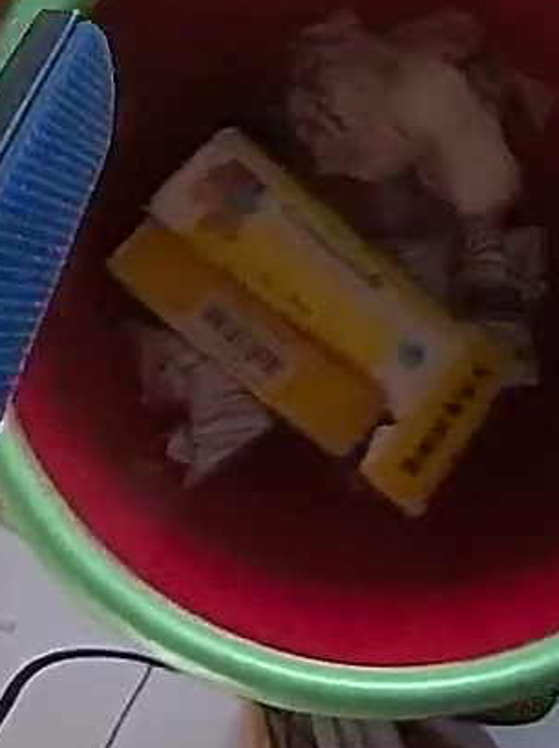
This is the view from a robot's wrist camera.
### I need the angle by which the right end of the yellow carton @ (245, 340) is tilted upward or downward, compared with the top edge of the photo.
Downward by 39°

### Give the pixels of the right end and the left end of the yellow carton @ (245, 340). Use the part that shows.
(368, 434) and (126, 239)

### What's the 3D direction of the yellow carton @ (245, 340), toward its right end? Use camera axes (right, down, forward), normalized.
(0.77, 0.64, 0.03)

